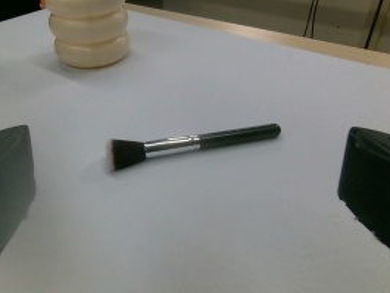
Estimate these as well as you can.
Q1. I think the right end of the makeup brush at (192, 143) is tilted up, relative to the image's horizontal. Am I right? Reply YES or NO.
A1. YES

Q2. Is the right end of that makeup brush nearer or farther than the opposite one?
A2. farther

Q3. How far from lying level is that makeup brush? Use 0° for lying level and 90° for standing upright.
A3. 1 degree

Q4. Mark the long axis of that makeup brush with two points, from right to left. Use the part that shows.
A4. (280, 129) and (109, 155)

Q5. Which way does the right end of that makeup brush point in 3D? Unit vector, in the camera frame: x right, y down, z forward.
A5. x=0.96, y=-0.15, z=0.24

